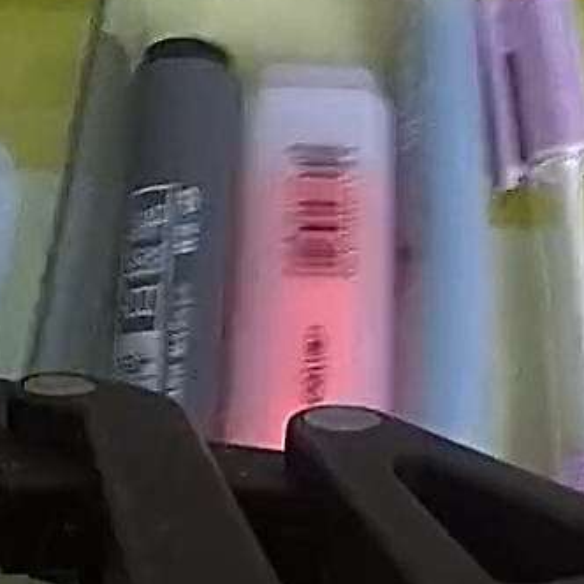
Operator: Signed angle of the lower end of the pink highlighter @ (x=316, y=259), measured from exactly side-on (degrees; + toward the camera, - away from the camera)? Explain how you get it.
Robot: Ends: lower (x=303, y=450); upper (x=323, y=68)
Axis, upper to lower (right, down, forward): [-0.05, 0.93, -0.36]
Result: 23
